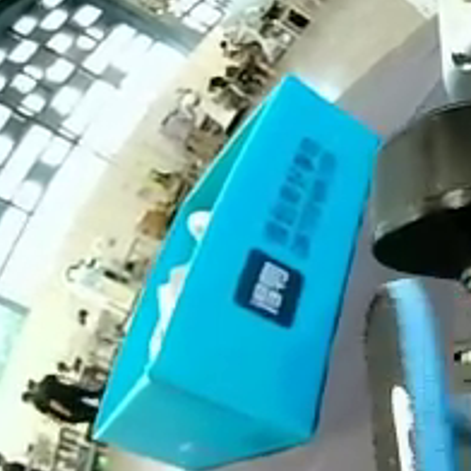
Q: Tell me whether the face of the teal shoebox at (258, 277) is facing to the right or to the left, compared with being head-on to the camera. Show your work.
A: Normal (right, down, forward): (0.41, -0.45, -0.79)
Result: Right
